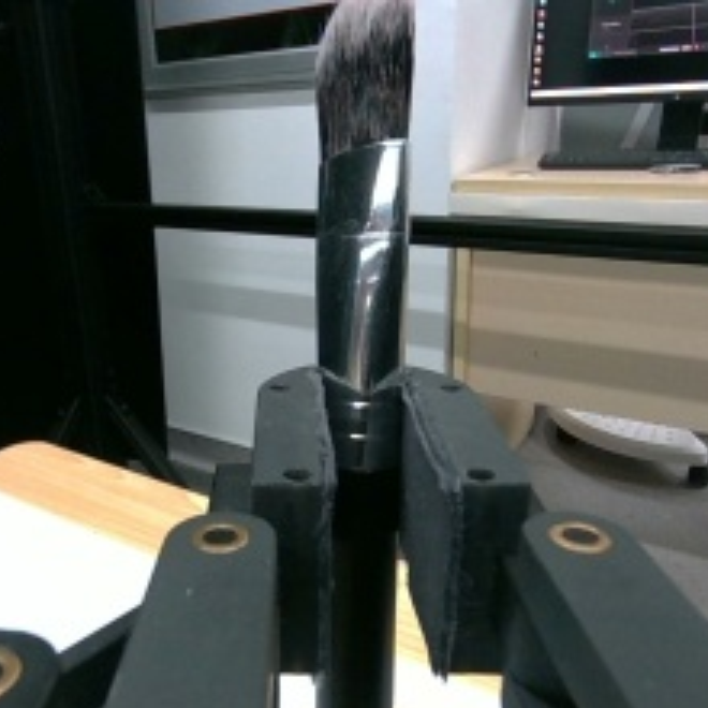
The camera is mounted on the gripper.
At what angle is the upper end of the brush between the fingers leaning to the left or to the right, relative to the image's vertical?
2° to the right.

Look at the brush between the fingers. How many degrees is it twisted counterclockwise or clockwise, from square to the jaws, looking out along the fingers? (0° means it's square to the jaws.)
1° clockwise.

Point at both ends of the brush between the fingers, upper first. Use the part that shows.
(x=369, y=1) and (x=353, y=468)

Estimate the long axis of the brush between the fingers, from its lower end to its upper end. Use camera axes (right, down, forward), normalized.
[0.03, -1.00, -0.07]

